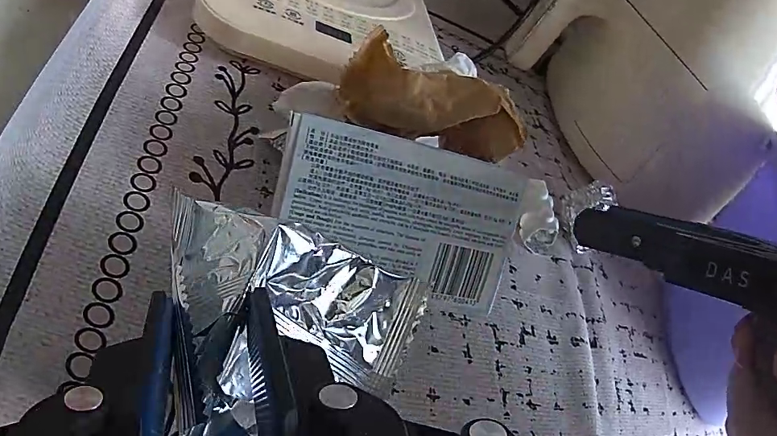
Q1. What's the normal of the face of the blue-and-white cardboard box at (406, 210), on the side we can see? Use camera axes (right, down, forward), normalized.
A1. [0.35, 0.17, -0.92]

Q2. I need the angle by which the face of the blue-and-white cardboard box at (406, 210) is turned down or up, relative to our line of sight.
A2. 10 degrees down.

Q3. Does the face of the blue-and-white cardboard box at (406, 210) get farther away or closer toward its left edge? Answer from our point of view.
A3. Closer.

